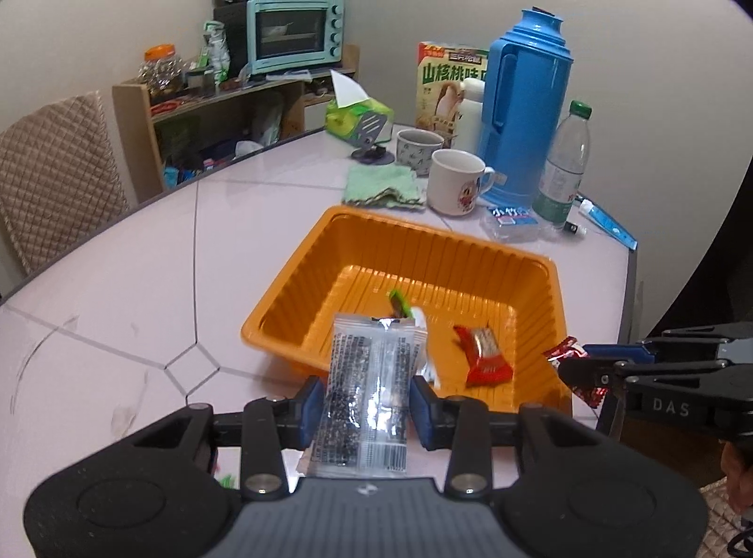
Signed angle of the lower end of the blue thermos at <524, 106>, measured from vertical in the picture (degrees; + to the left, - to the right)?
7
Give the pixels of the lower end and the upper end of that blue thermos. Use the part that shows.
<507, 207> and <533, 7>
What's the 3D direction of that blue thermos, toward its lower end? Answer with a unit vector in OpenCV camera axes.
(-0.01, 0.79, 0.62)
